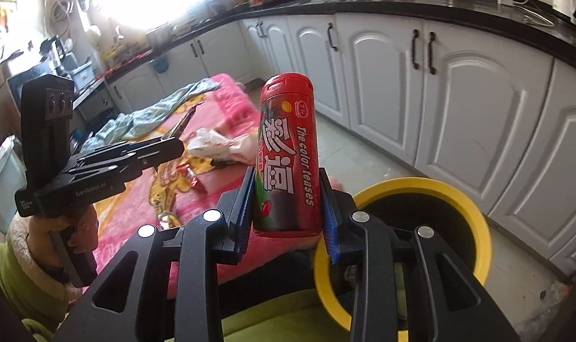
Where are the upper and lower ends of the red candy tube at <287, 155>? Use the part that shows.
<287, 72> and <287, 238>
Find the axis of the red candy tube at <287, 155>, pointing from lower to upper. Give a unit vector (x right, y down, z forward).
x=0.00, y=-0.95, z=0.31
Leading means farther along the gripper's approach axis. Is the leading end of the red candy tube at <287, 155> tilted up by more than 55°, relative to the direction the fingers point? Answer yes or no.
No.
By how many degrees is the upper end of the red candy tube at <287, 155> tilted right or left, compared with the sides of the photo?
0°.
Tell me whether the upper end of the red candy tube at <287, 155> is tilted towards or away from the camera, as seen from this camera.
Away from the camera.
